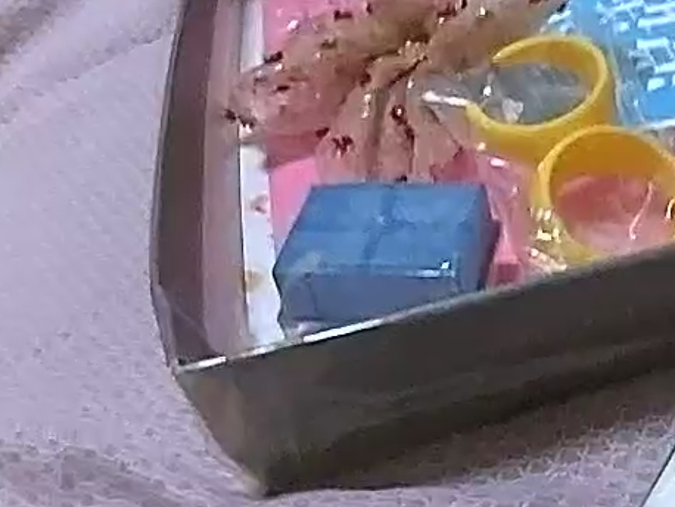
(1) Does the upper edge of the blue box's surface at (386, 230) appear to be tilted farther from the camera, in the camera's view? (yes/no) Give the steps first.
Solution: Normal (right, down, forward): x=-0.26, y=-0.71, z=-0.66
Result: Yes.
